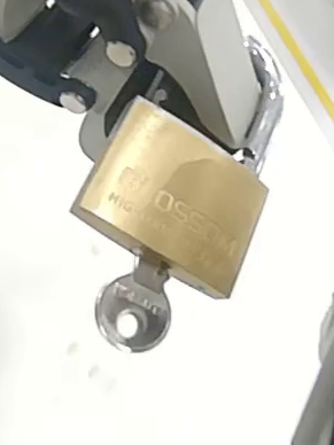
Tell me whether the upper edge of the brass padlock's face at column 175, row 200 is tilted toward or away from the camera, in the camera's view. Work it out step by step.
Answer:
Normal (right, down, forward): x=0.44, y=-0.17, z=-0.88
Result: Away
